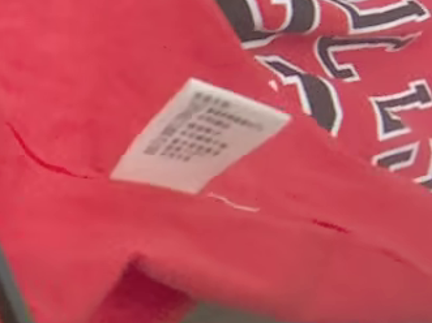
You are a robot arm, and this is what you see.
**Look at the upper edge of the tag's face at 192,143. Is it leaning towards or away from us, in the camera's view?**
towards

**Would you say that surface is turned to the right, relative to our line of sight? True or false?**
true

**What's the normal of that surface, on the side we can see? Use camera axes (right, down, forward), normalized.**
[0.22, 0.79, -0.57]

